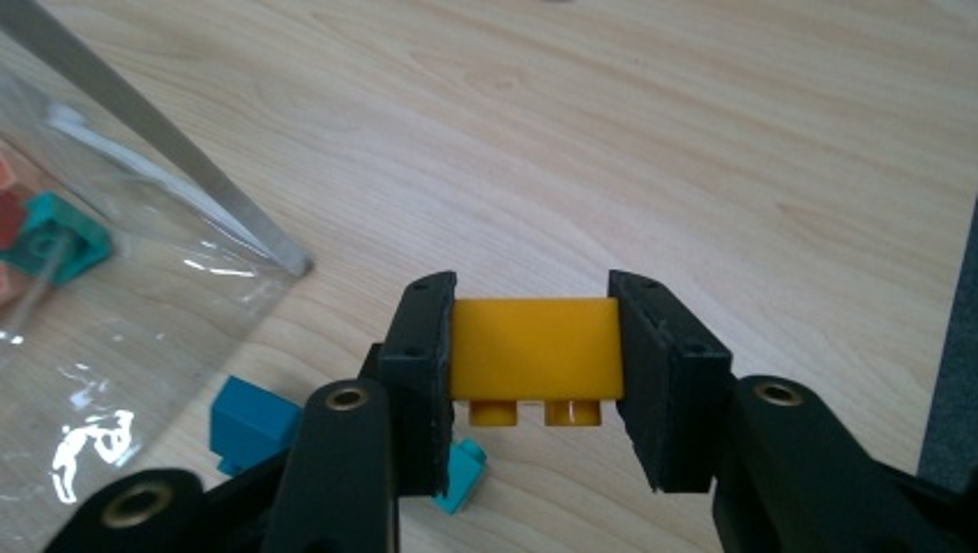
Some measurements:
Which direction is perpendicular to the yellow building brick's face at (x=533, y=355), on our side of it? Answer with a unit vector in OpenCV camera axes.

(0.03, -0.31, -0.95)

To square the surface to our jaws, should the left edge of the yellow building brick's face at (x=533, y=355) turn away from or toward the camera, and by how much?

turn it away from the camera by 1 degree

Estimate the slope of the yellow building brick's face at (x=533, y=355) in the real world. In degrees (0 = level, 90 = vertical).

7 degrees

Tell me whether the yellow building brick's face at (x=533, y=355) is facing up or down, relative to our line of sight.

up

